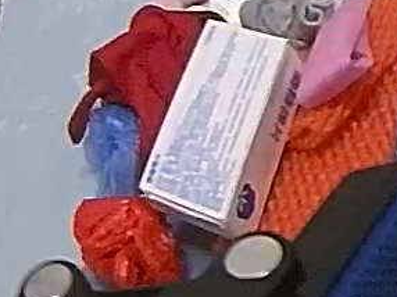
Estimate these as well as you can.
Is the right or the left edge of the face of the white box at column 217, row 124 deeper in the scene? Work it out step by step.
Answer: Normal (right, down, forward): [-0.45, -0.43, -0.79]
Result: Left
